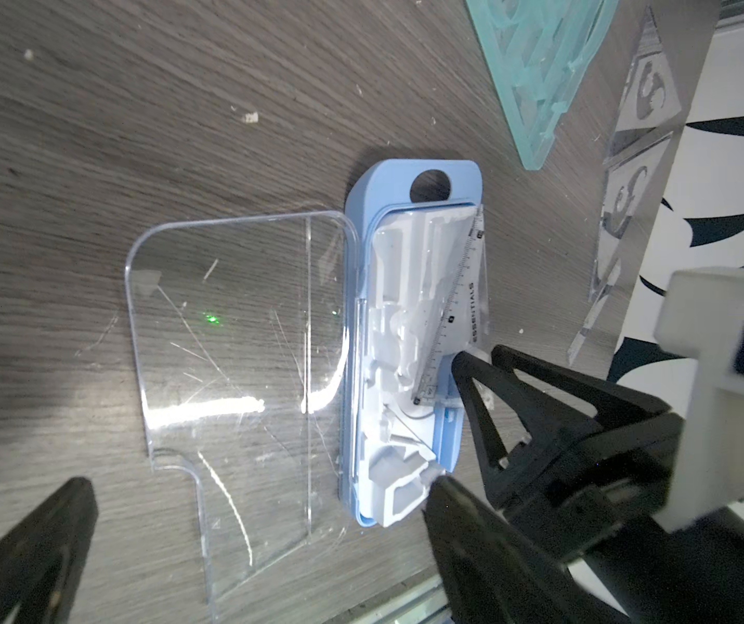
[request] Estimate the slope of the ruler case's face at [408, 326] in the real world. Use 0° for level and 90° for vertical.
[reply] 8°.
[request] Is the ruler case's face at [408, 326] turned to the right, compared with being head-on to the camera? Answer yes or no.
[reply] Yes.
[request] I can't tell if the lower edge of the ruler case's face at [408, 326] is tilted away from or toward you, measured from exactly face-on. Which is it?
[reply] Away.
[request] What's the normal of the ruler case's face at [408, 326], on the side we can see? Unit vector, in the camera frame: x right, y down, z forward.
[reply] x=0.68, y=0.23, z=-0.69
